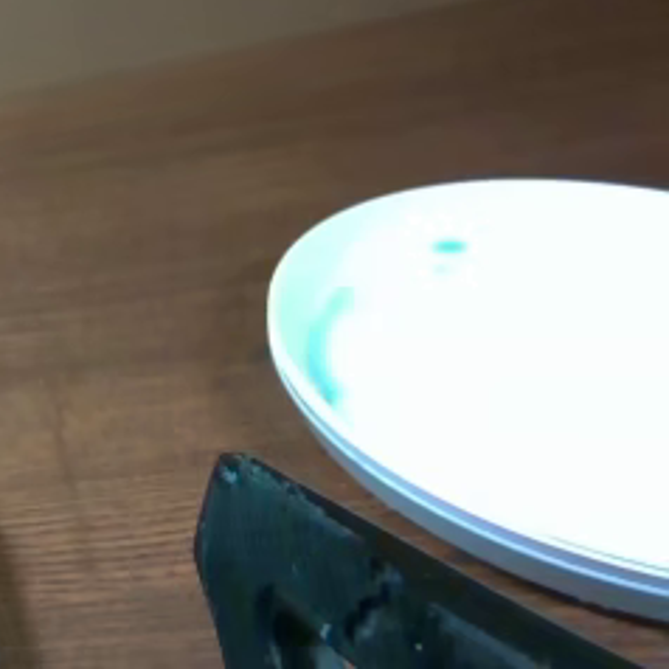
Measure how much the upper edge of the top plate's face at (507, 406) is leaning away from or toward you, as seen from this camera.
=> away by 50 degrees
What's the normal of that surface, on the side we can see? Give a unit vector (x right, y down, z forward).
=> [0.07, -0.79, -0.61]
